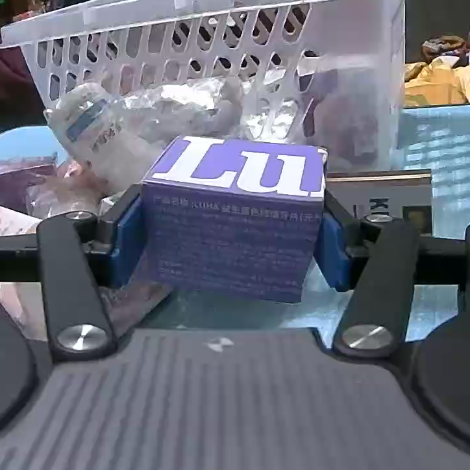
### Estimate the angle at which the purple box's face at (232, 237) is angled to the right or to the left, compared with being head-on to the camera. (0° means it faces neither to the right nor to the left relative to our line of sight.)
to the left by 11 degrees

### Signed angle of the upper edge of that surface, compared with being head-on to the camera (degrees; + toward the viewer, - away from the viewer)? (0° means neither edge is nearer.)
33

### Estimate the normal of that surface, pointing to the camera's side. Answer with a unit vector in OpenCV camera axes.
(-0.16, 0.54, -0.83)

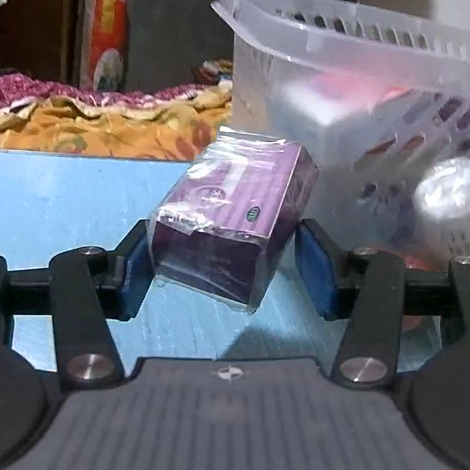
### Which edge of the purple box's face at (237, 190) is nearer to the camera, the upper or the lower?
the lower edge

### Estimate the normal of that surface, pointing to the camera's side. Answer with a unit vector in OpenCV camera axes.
(0.00, -0.66, -0.75)

